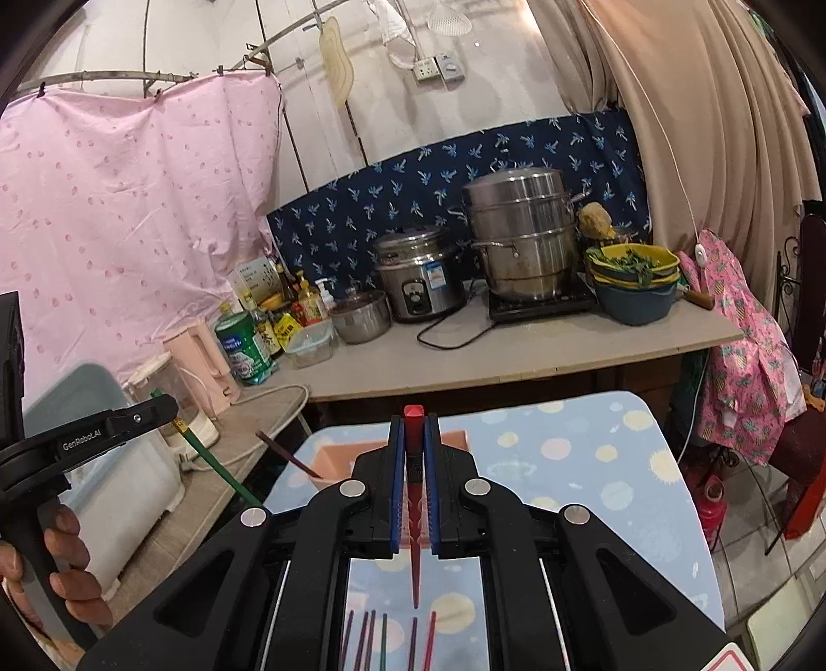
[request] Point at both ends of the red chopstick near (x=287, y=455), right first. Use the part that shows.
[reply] (x=320, y=478) and (x=256, y=431)
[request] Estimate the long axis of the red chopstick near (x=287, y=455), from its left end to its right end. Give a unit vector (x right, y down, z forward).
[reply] (0.46, 0.70, 0.54)
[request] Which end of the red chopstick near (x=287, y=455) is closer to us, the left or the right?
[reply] The left end
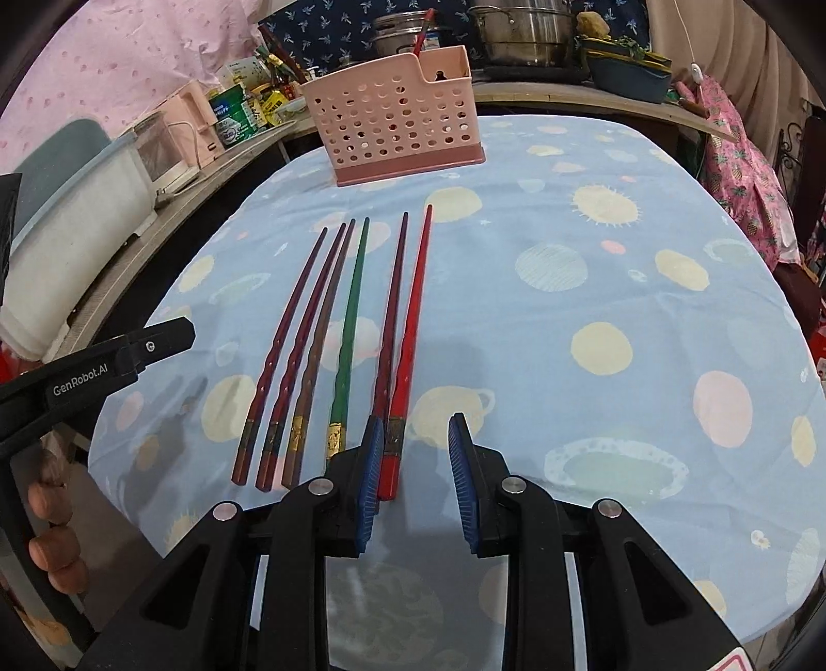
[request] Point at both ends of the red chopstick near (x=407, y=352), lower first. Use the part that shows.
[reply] (x=385, y=501) and (x=430, y=204)
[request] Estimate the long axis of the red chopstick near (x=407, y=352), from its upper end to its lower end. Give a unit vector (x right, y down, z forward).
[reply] (-0.11, 0.78, -0.62)
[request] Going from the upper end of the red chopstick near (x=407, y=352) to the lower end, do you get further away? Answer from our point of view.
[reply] No
